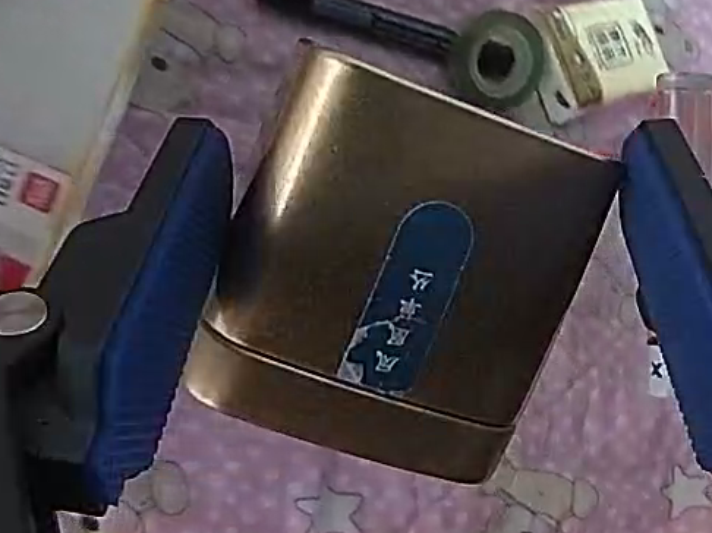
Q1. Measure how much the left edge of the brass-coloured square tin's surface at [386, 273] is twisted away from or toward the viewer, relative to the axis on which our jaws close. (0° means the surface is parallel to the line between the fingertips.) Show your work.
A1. Normal (right, down, forward): [0.08, 0.29, -0.95]
Line between the fingertips: [1.00, 0.02, -0.06]
Result: Toward by 8 deg

